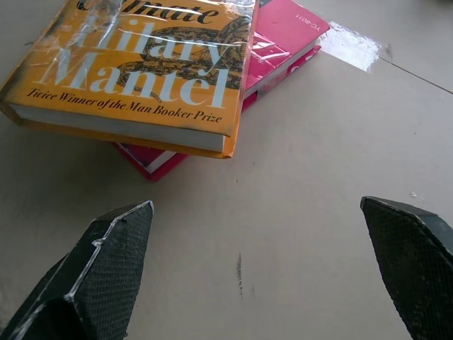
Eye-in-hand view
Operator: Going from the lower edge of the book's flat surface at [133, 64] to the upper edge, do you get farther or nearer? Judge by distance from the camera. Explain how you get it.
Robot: Normal (right, down, forward): [0.01, -0.48, -0.87]
Result: farther
